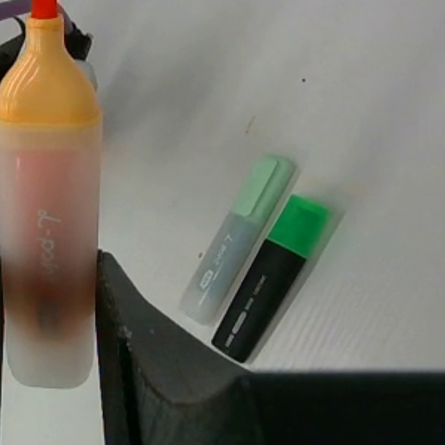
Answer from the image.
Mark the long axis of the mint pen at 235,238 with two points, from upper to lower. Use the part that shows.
280,157 and 190,318
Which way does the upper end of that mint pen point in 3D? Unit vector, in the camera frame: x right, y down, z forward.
x=0.48, y=-0.88, z=0.04
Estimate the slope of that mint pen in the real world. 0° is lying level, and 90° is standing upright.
2°
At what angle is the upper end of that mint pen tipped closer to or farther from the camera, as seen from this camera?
2° farther
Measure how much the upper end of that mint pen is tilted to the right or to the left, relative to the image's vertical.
29° right
